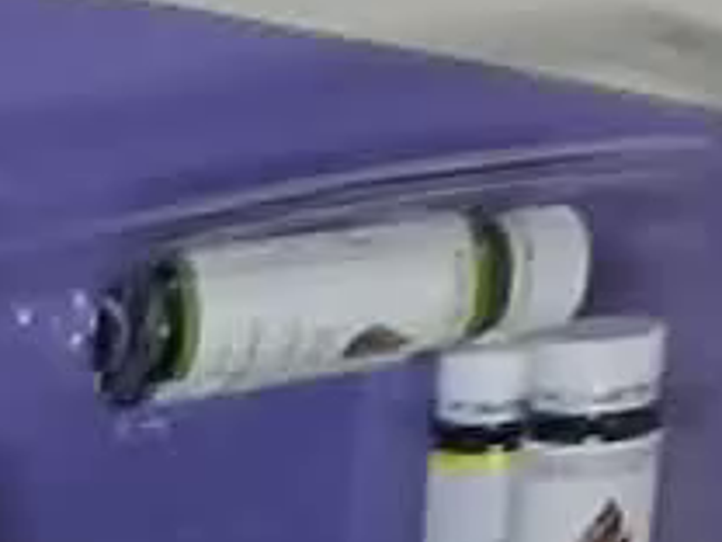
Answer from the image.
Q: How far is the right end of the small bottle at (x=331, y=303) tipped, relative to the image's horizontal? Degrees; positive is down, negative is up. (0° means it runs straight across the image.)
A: -11
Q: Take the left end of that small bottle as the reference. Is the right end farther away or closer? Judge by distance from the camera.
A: farther away
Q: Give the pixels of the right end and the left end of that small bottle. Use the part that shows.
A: (x=589, y=255) and (x=92, y=347)
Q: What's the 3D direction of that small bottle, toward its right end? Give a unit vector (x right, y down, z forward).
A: (0.91, -0.11, 0.39)
